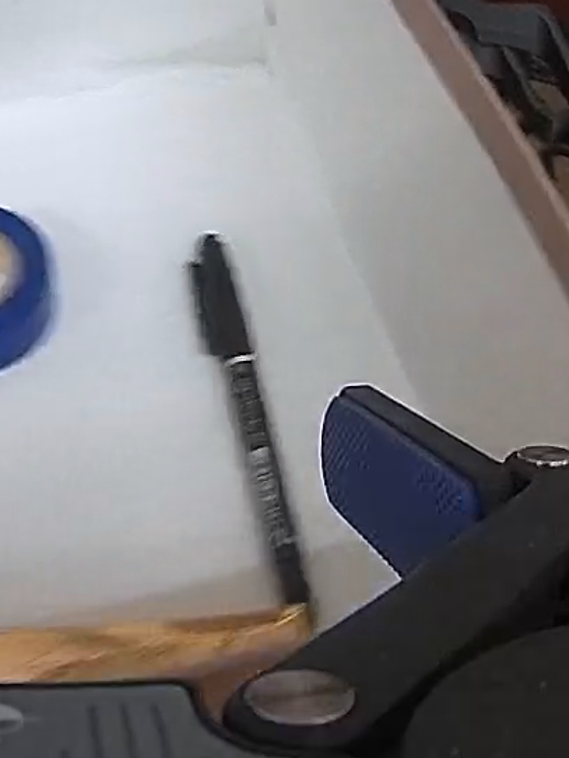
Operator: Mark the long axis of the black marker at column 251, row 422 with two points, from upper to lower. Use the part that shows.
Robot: column 197, row 237 and column 301, row 608
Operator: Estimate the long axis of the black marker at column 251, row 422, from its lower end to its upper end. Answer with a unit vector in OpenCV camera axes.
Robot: x=-0.28, y=-0.85, z=0.44
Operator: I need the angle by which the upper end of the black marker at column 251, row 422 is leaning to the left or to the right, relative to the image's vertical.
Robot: To the left by 16°
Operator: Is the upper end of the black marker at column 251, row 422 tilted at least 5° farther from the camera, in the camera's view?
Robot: Yes
